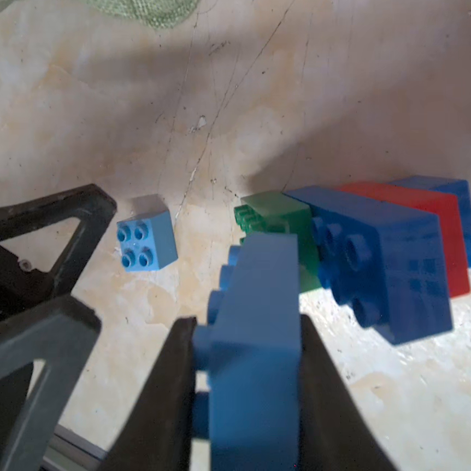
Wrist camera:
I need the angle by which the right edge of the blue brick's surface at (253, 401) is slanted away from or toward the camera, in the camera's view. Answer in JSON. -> {"direction": "toward", "degrees": 5}
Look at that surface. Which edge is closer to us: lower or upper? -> Upper.
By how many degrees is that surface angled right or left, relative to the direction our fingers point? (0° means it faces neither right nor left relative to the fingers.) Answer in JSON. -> {"direction": "left", "degrees": 7}
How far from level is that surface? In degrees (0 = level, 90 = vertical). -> 24 deg.
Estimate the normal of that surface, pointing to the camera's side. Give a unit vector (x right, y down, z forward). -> [-0.11, 0.17, -0.98]
